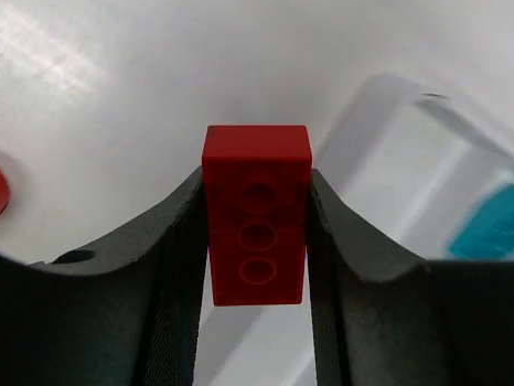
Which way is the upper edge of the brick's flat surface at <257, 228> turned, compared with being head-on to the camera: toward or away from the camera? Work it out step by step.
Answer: Normal (right, down, forward): (0.05, 0.56, -0.82)
Result: Toward
